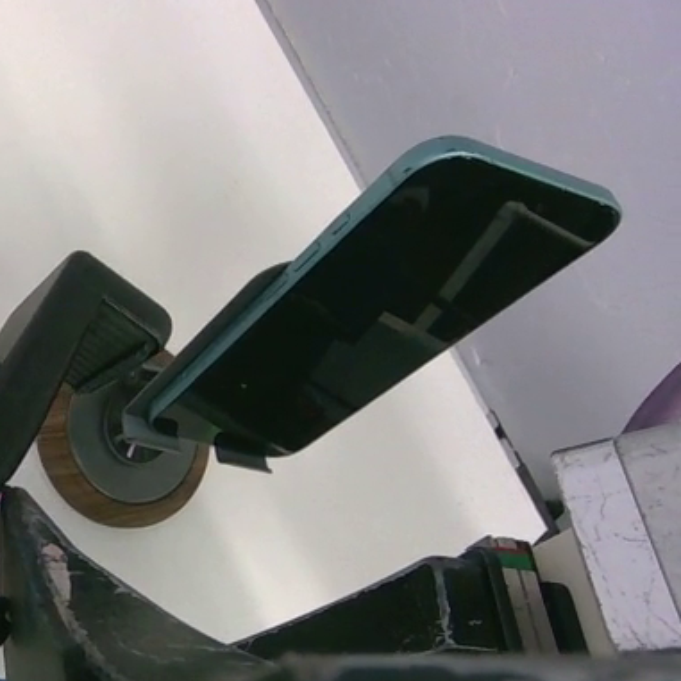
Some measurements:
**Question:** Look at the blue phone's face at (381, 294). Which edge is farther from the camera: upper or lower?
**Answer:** Lower

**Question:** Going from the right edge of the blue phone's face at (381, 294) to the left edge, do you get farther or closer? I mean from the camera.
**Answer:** Closer

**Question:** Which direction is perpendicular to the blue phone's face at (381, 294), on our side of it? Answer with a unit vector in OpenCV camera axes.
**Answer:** x=0.21, y=0.76, z=-0.61

